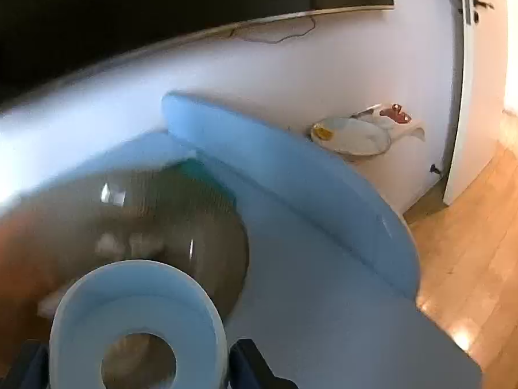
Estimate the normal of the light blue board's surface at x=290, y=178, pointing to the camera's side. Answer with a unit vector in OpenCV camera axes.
x=-0.76, y=0.40, z=-0.51

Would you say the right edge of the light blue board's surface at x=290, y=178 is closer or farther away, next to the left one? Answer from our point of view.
Closer

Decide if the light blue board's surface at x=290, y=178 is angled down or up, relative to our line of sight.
Down

